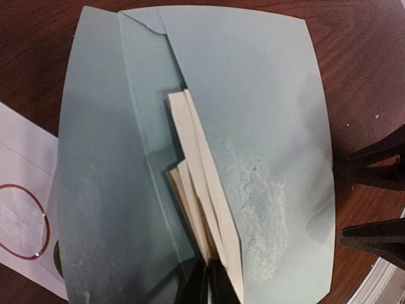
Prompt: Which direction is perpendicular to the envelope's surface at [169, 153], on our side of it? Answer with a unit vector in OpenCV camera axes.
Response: x=0.35, y=0.04, z=-0.94

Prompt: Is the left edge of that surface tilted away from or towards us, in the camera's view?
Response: towards

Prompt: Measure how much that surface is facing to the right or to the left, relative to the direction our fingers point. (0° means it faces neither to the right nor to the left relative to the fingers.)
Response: right by 24 deg

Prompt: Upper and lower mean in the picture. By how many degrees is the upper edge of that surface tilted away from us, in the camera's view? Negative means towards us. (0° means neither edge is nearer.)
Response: -2

